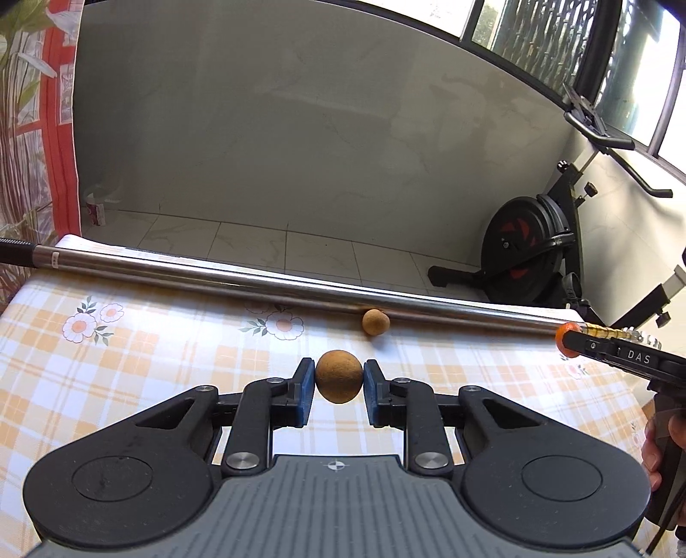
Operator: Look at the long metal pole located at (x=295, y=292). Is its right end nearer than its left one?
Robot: no
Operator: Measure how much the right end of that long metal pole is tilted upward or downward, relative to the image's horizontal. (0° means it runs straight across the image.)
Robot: down by 8 degrees
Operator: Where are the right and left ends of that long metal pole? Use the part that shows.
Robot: (x=565, y=327) and (x=30, y=253)
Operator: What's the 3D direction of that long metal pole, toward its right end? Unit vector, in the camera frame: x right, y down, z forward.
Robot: (0.96, 0.14, 0.24)
